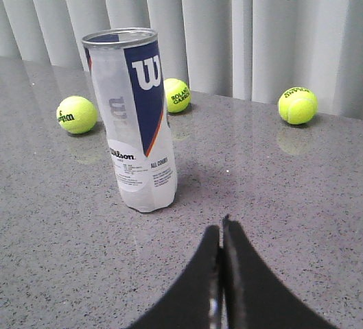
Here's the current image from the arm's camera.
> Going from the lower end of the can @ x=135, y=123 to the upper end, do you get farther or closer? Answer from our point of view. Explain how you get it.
Ends: upper x=117, y=29; lower x=152, y=211
Axis, lower to upper (right, down, forward): [-0.09, -0.80, -0.59]
Result: closer
